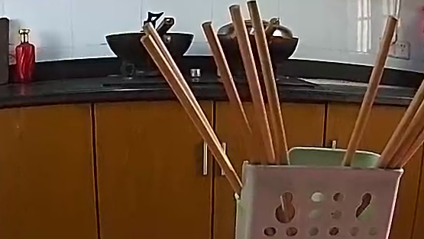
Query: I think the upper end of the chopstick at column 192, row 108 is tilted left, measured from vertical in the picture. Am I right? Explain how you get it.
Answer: Ends: upper column 142, row 27; lower column 240, row 191
Result: yep
